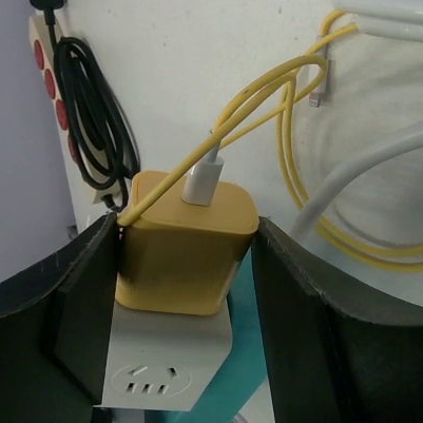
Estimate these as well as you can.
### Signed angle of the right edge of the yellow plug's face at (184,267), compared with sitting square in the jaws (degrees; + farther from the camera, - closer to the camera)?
2

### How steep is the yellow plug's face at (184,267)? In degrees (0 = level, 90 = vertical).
60 degrees

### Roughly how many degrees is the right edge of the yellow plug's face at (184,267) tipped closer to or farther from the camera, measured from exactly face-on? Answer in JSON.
{"direction": "farther", "degrees": 1}

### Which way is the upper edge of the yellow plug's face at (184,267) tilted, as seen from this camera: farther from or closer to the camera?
closer

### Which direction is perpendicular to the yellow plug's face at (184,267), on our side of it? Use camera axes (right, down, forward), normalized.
x=0.07, y=0.62, z=-0.78

